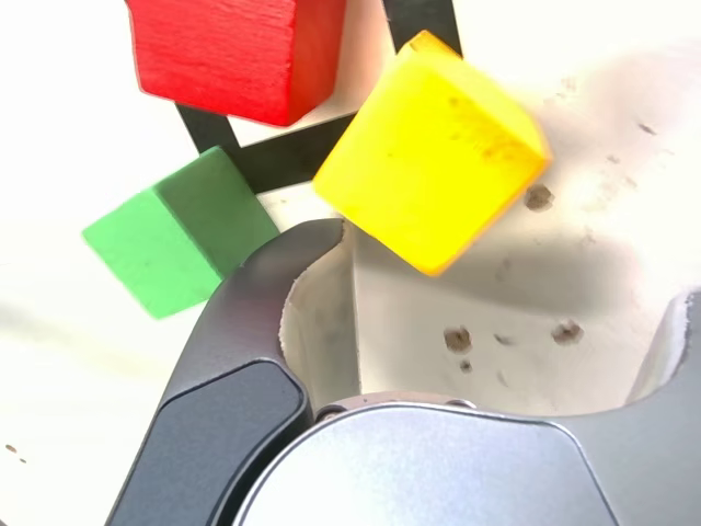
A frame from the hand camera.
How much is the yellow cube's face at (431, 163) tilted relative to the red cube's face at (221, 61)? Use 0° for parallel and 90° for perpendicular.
1 degree

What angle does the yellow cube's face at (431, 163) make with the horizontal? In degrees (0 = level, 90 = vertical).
1 degree

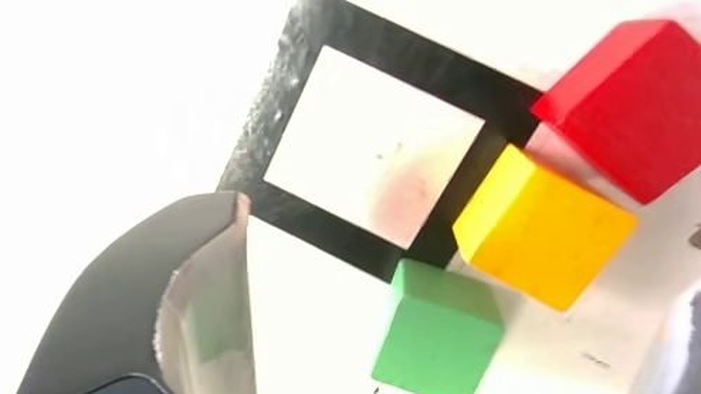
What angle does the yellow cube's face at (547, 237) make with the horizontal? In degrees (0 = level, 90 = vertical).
2 degrees

